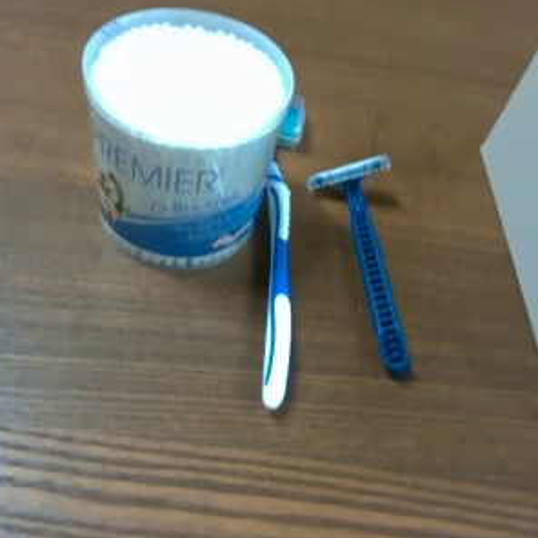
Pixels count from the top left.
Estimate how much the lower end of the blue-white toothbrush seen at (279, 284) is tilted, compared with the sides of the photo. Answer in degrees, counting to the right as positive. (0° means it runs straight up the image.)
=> -1
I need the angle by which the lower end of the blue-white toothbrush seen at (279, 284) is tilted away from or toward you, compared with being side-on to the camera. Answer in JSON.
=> {"direction": "toward", "degrees": 35}
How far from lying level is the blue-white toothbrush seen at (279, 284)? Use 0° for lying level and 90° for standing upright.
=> 2 degrees
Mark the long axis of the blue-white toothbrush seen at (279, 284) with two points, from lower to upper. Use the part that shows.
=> (278, 409) and (280, 162)
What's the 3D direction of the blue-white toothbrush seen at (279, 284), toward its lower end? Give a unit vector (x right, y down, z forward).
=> x=-0.02, y=0.82, z=-0.57
